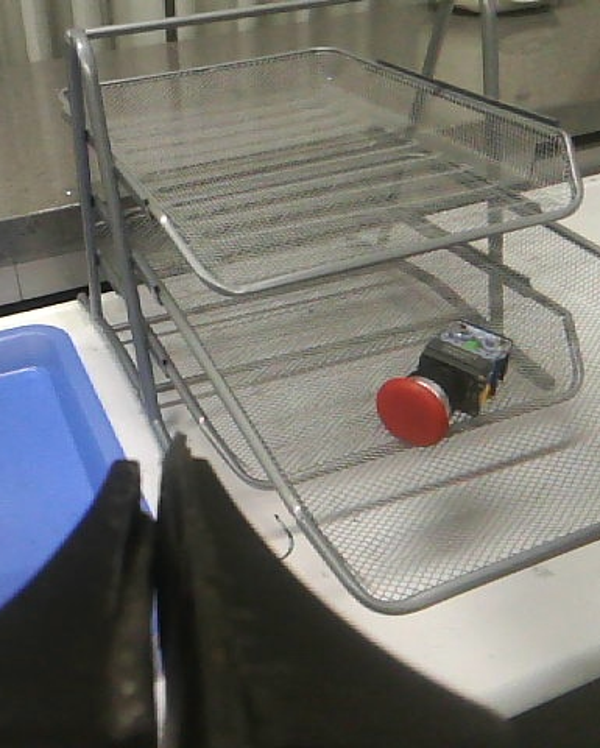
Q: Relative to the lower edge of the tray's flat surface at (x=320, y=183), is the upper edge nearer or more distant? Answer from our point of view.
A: more distant
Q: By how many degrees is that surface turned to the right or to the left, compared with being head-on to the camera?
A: left by 1°
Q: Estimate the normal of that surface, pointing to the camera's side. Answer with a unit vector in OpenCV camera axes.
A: (0.00, -0.81, -0.58)
